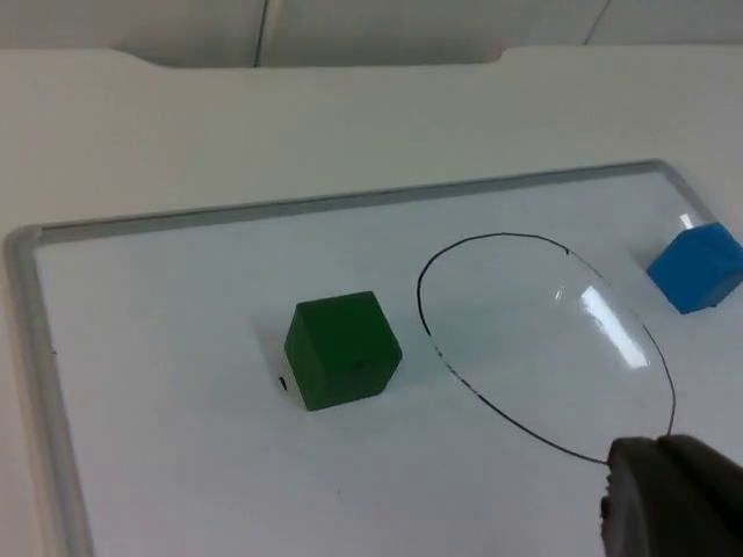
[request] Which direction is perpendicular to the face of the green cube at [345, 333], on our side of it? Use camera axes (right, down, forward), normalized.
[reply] (0.25, -0.56, -0.79)
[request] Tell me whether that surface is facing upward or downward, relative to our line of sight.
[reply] Upward.
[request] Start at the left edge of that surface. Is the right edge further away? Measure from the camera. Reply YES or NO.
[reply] YES
